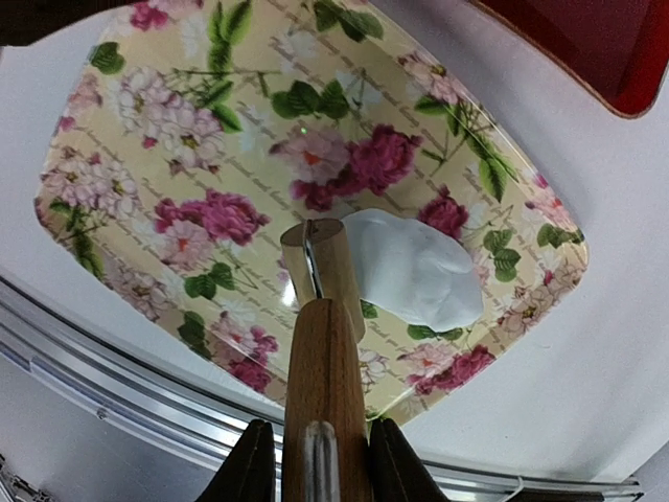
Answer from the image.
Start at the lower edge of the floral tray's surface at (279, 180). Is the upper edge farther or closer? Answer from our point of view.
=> closer
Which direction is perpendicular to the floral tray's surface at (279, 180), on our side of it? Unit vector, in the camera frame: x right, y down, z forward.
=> [-0.03, 0.40, -0.92]
